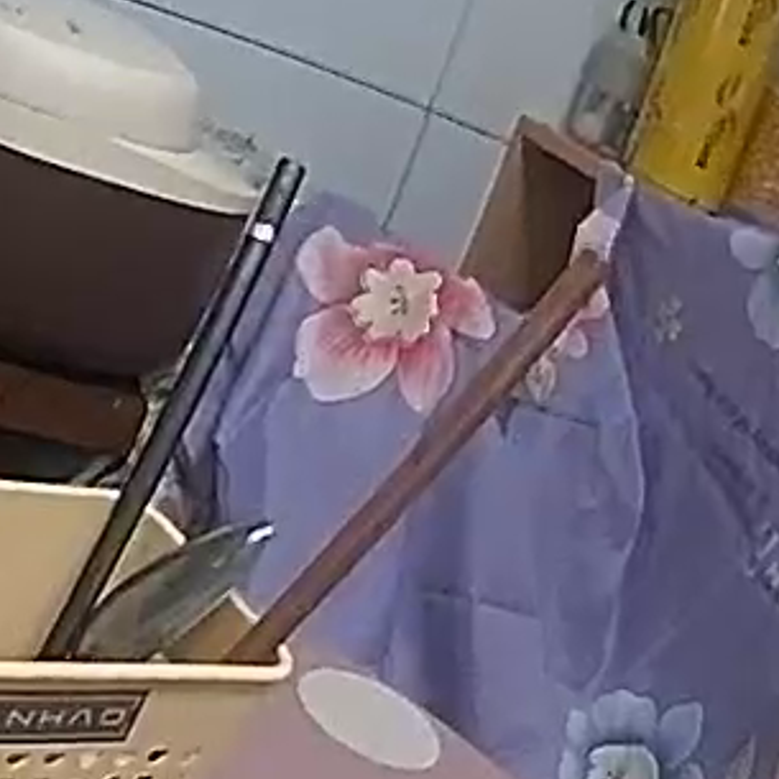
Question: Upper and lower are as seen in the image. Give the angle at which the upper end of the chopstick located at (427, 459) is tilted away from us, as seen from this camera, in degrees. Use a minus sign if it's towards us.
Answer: 7

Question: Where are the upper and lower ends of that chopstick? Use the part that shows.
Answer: (607, 244) and (234, 667)

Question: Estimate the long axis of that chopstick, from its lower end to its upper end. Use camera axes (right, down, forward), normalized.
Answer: [0.67, -0.73, 0.13]

